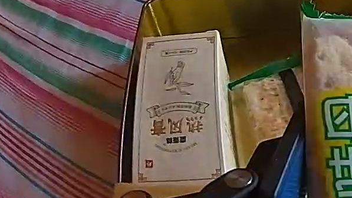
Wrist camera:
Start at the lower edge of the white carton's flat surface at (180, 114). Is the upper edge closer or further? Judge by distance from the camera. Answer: Further
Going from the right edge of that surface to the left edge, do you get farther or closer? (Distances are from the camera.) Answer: Farther
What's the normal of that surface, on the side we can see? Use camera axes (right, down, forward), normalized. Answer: (-0.28, -0.48, -0.83)
